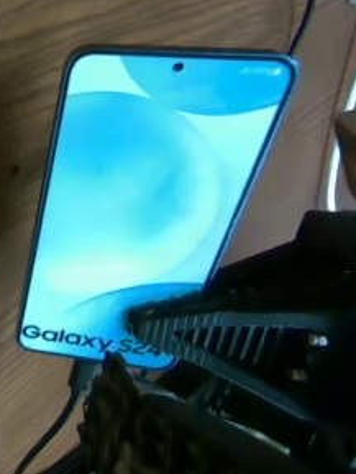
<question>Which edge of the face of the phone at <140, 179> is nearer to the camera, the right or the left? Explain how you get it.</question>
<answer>Normal (right, down, forward): x=0.22, y=0.57, z=-0.79
Result: left</answer>
